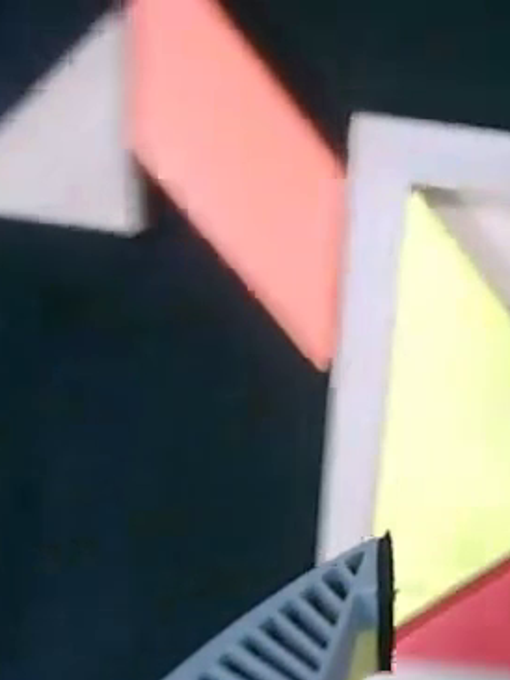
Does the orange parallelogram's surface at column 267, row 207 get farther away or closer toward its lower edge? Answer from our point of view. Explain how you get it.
Normal (right, down, forward): x=-0.22, y=0.36, z=-0.91
Result: Farther away.

